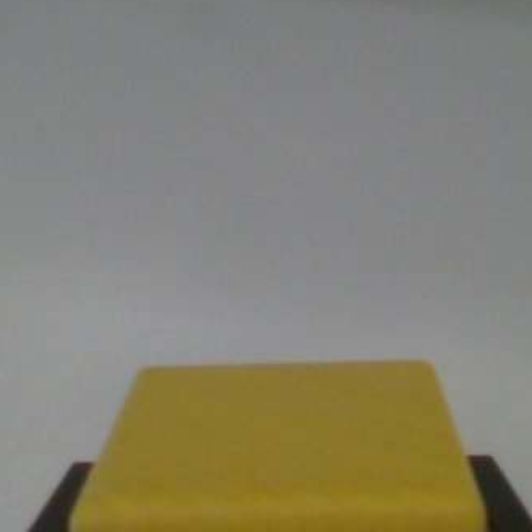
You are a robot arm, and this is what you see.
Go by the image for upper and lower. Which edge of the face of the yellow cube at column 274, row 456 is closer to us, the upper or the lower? lower
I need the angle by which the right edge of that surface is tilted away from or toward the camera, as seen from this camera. 2 deg toward
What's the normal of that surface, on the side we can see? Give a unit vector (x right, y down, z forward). x=-0.02, y=-0.94, z=-0.33
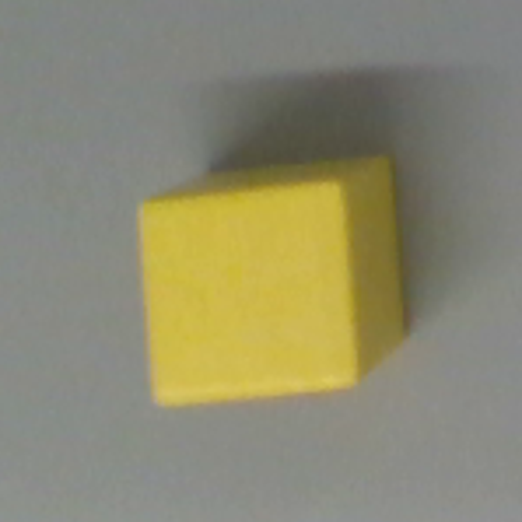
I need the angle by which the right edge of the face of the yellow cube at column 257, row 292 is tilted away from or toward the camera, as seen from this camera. 13 deg toward
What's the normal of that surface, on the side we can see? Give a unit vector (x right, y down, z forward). x=-0.22, y=0.15, z=-0.96
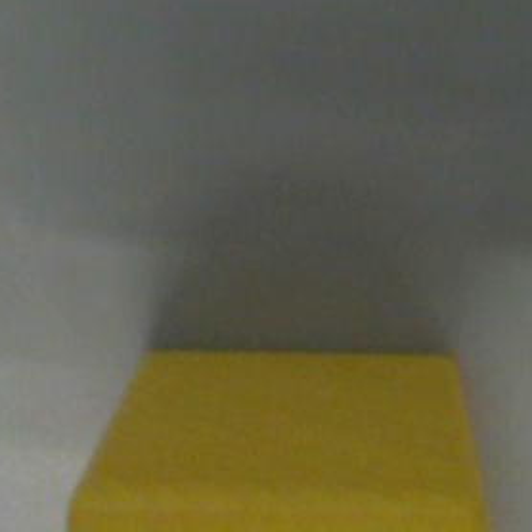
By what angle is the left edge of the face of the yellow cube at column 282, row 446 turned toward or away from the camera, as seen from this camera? 3 deg toward
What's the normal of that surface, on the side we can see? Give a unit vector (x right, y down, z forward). x=0.02, y=-0.96, z=-0.27
